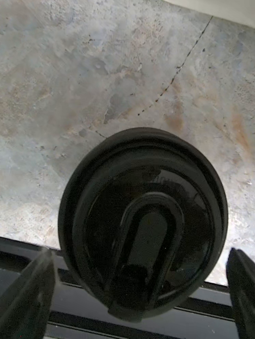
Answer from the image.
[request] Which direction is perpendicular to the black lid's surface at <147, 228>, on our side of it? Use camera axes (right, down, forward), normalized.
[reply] (0.01, 0.21, -0.98)
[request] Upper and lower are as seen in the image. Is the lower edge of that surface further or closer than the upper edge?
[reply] Further.
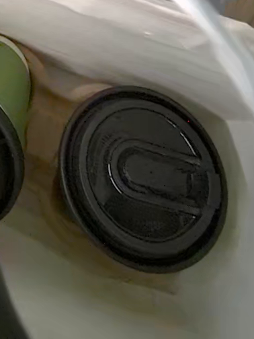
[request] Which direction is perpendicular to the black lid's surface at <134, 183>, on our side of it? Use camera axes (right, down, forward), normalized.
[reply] (0.11, 0.01, -0.99)
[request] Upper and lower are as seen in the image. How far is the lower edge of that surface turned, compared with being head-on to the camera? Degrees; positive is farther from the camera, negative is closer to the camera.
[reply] 2
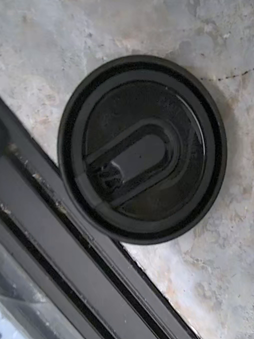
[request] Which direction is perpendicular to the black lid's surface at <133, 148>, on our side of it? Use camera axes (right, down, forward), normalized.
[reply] (-0.20, -0.19, -0.96)
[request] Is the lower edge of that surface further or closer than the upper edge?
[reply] Closer.
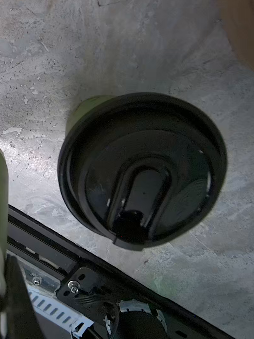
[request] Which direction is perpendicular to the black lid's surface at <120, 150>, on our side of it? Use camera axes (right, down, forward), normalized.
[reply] (0.33, 0.35, -0.88)
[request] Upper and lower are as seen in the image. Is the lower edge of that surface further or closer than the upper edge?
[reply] Further.
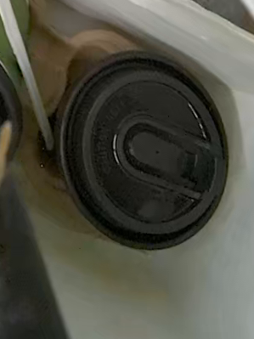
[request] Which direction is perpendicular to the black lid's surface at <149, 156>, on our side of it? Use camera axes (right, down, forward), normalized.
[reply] (0.19, 0.14, -0.97)
